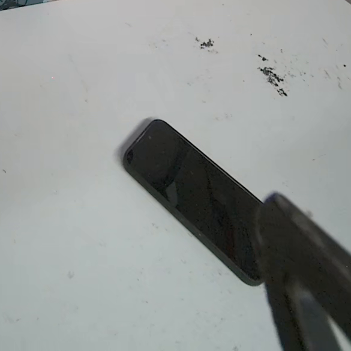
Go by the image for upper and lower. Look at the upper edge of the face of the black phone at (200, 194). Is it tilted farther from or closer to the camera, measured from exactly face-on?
farther
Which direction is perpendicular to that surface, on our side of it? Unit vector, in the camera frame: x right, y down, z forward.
[0.33, -0.50, -0.80]
